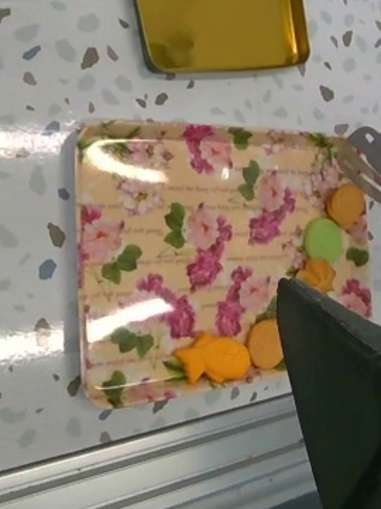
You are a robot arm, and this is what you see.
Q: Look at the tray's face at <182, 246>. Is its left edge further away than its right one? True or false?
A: false
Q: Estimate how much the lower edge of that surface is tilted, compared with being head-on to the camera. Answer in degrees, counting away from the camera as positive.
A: 1
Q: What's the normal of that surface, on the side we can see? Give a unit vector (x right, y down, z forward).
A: (0.52, 0.02, -0.86)
